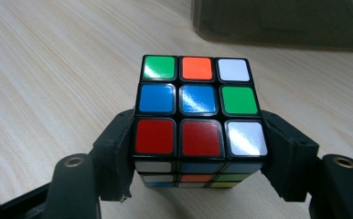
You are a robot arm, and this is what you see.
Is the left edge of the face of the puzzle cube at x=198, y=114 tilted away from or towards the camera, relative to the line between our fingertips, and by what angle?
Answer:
Towards by 1 deg
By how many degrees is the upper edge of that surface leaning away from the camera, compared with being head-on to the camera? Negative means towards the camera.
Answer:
30
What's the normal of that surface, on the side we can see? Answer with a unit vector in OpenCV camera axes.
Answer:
(0.02, -0.52, -0.85)
